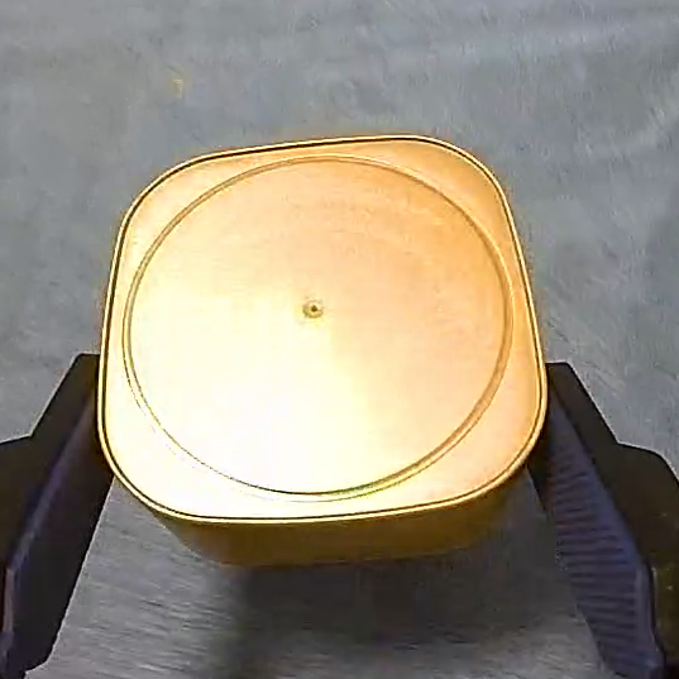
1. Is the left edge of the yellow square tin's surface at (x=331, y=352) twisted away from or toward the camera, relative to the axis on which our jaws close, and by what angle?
away by 6°
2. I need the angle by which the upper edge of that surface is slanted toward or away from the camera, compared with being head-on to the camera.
away by 24°
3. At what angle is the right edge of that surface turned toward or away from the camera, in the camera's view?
toward by 6°
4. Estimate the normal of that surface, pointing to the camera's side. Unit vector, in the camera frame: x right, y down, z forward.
[-0.08, -0.43, -0.90]
